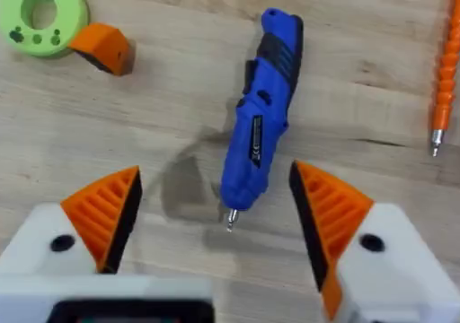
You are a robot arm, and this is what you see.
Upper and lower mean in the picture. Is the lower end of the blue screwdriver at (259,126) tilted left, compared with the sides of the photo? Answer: yes
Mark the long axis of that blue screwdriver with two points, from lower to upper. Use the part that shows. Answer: (228,230) and (292,12)
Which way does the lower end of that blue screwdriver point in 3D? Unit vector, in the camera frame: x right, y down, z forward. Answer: (-0.28, 0.96, -0.02)
